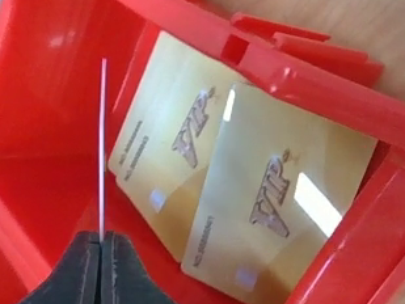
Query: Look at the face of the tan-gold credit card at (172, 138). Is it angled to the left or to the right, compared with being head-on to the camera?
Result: left
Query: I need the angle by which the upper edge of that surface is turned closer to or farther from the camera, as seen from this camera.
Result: farther by 1°
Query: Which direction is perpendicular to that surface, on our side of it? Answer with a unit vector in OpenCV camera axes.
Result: [-0.66, 0.01, -0.75]
